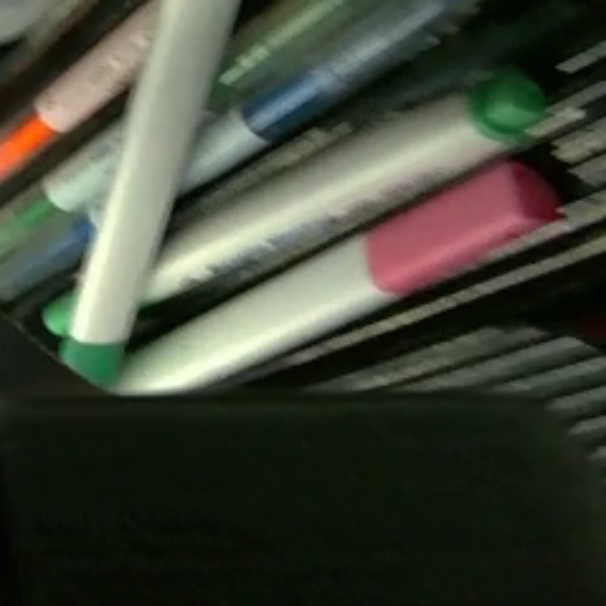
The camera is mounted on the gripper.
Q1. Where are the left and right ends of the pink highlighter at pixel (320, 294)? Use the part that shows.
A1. (119, 396) and (544, 179)

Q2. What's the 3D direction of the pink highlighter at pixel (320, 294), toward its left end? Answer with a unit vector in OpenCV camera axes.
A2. x=-0.68, y=0.39, z=0.62

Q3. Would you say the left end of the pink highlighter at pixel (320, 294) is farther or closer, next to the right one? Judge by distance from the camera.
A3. Farther

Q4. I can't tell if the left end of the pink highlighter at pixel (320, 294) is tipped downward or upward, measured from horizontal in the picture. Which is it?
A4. Downward

